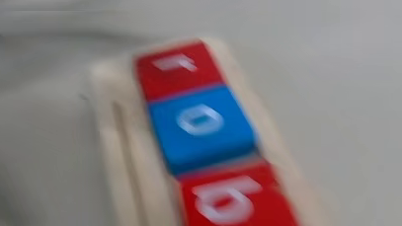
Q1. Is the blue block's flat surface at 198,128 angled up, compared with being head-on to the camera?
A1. yes

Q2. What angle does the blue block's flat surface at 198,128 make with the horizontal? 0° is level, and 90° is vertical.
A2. 1°

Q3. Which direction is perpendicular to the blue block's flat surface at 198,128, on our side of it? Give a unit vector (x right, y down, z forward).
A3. (-0.09, -0.75, -0.65)

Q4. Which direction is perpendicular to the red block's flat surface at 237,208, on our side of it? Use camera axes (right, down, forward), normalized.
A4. (-0.06, -0.76, -0.64)

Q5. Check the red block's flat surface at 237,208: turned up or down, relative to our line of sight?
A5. up

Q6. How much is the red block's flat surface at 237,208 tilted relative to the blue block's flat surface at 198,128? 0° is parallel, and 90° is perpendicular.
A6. 2°

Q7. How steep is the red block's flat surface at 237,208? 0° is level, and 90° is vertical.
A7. 2°

